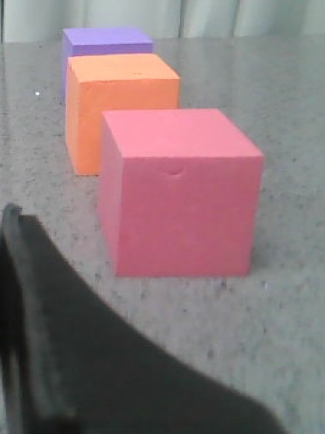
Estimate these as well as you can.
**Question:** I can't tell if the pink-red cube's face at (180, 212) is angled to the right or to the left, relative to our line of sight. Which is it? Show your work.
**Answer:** Normal (right, down, forward): [0.20, 0.48, -0.85]
Result: to the right

